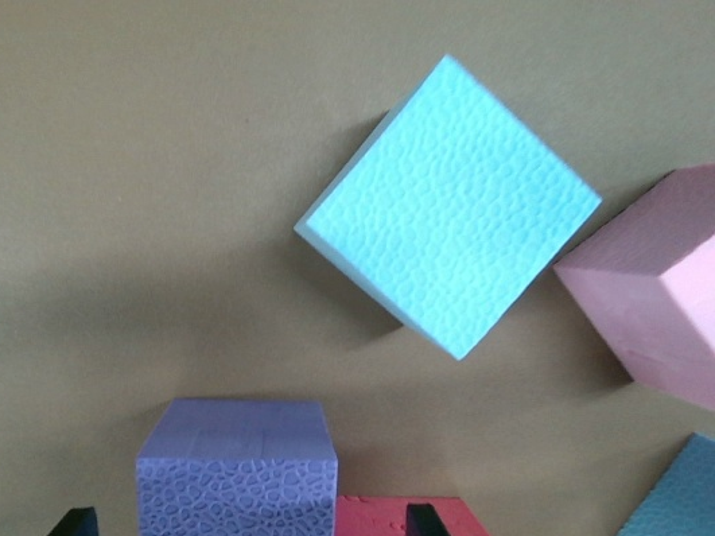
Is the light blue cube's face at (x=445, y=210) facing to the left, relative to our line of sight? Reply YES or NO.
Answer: NO
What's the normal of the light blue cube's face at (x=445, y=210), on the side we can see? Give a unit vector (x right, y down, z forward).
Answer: (0.14, 0.06, -0.99)
